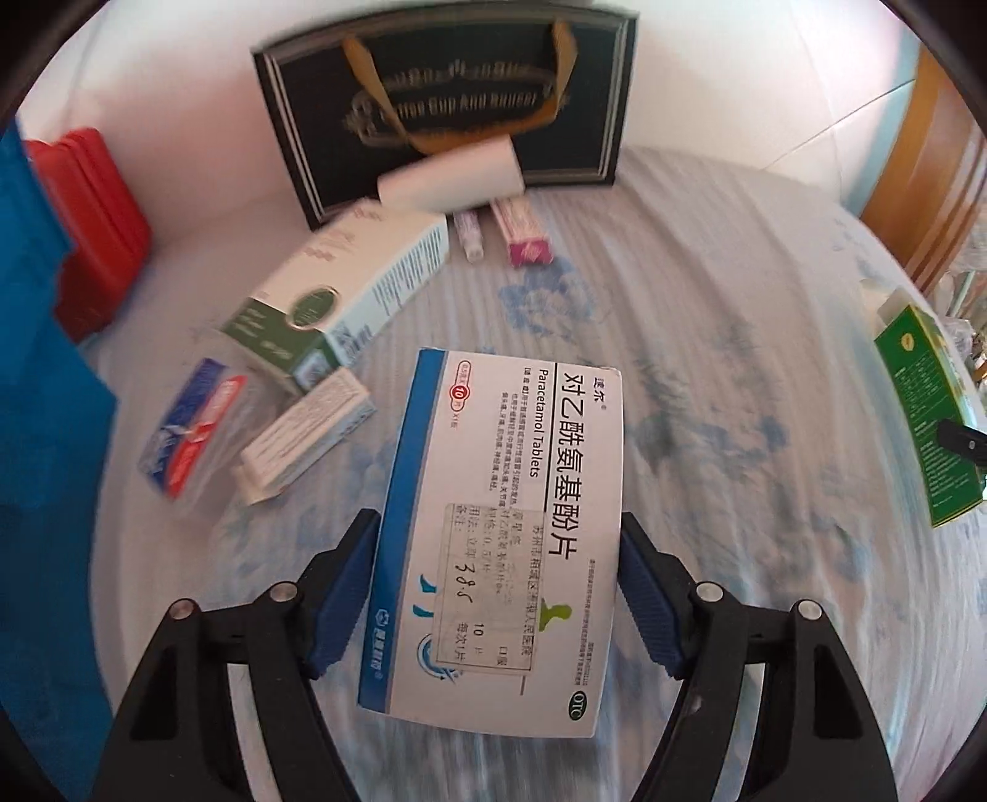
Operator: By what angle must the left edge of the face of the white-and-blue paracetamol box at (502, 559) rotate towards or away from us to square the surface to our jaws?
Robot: Turn it away from us by 2°
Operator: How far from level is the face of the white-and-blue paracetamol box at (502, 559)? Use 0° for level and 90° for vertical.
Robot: 6°
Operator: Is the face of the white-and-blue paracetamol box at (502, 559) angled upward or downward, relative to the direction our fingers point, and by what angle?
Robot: Upward by 39°
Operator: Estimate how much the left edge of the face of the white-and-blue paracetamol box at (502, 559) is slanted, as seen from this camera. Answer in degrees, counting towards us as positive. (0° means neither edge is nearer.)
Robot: 4
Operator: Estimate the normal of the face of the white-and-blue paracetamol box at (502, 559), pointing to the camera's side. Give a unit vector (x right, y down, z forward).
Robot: (0.05, -0.44, -0.89)
